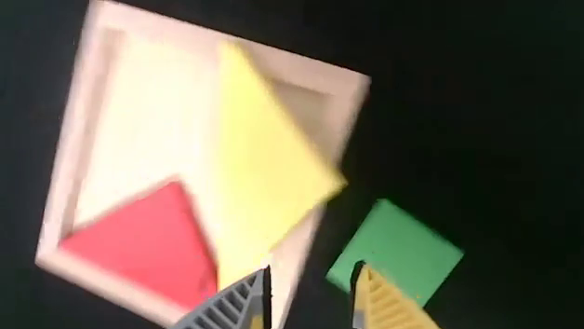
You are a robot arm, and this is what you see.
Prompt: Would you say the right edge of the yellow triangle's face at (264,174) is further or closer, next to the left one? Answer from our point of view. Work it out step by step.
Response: Normal (right, down, forward): [-0.40, 0.00, -0.92]
Result: Closer

